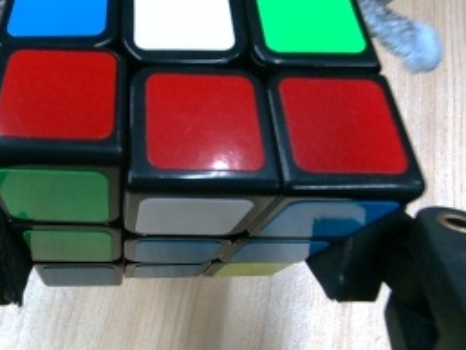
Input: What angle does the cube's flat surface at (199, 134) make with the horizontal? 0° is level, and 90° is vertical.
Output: 10 degrees
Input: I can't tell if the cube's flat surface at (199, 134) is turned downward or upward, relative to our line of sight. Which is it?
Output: upward
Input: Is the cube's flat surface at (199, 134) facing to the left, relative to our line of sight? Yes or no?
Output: no
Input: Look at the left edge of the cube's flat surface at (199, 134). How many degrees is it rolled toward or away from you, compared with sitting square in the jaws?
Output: 2 degrees toward me
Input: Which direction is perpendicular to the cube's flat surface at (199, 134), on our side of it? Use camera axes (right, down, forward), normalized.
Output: [0.25, -0.38, -0.89]
